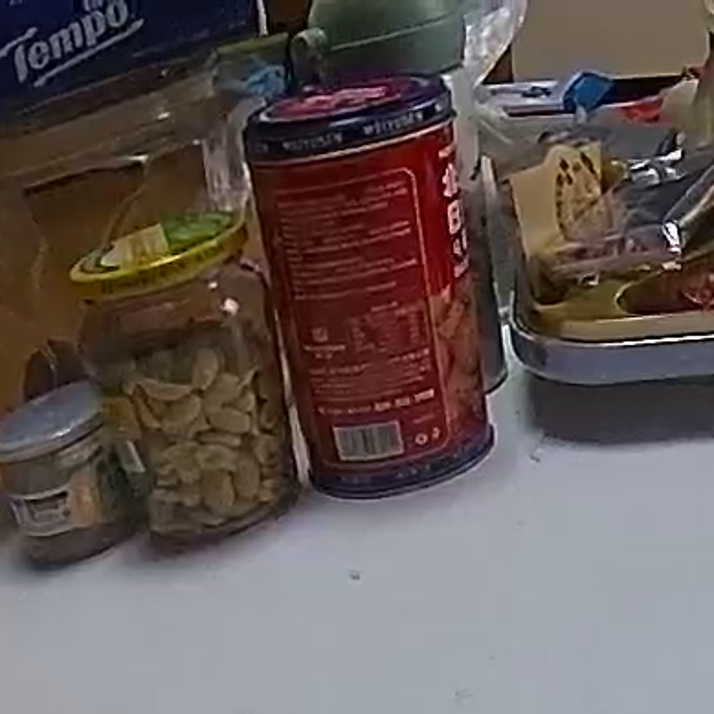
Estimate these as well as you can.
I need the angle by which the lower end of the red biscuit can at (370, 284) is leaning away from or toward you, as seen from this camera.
18° away.

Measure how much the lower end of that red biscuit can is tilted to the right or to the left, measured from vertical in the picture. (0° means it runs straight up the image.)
11° right.

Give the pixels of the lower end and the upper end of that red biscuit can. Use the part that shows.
(411, 487) and (335, 83)

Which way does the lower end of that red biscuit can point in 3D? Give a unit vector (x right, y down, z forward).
[0.22, 0.91, 0.36]

